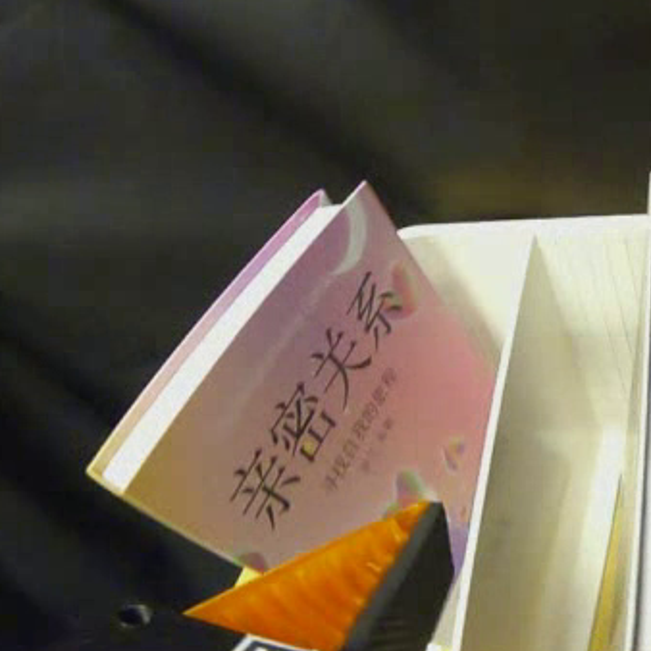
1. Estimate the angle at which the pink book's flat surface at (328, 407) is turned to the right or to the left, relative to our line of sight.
41 degrees right
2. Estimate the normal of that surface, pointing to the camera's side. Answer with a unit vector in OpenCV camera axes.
[0.66, -0.02, -0.76]
